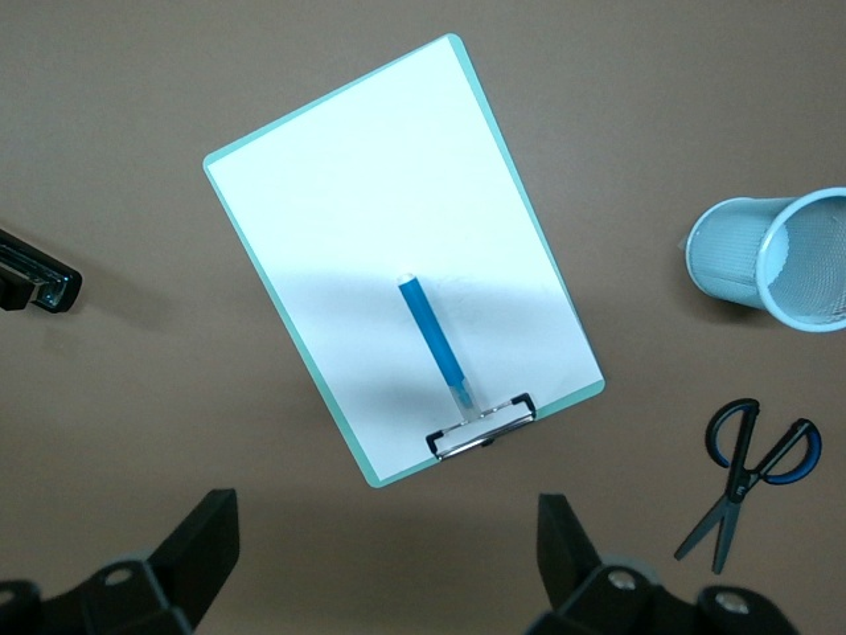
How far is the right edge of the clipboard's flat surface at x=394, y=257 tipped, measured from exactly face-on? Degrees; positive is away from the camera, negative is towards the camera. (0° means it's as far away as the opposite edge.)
-5
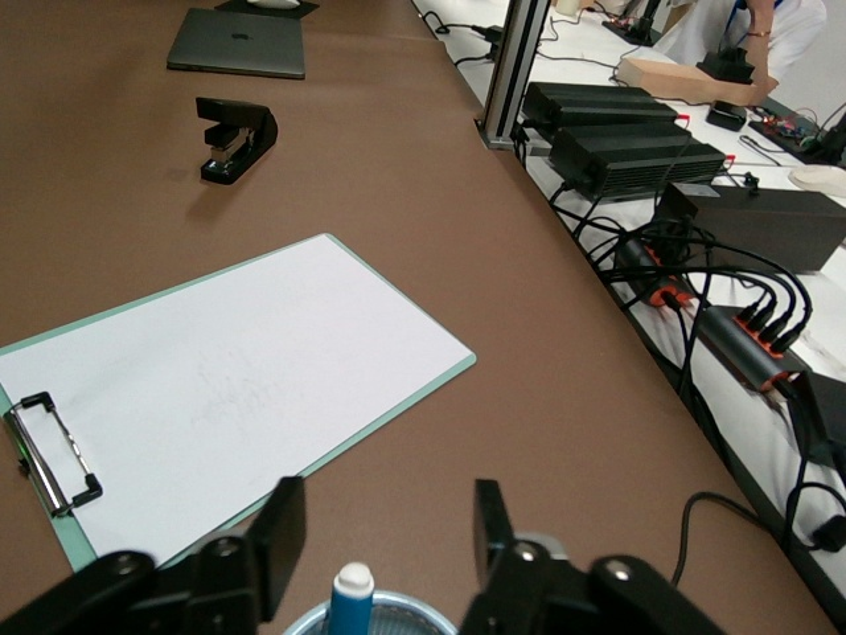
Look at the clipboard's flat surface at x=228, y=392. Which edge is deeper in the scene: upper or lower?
upper
